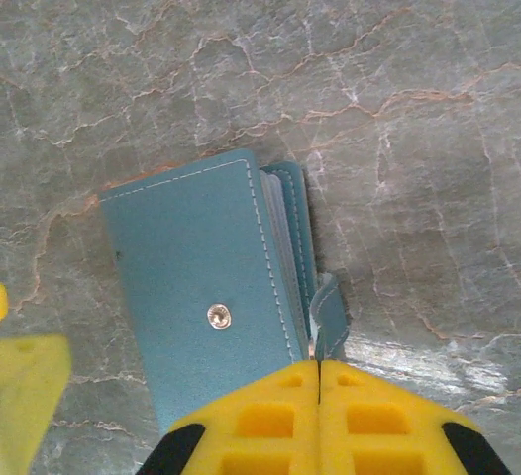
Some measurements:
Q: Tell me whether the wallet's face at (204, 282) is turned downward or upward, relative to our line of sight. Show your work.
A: Normal (right, down, forward): x=-0.44, y=0.14, z=-0.89
Result: Down.
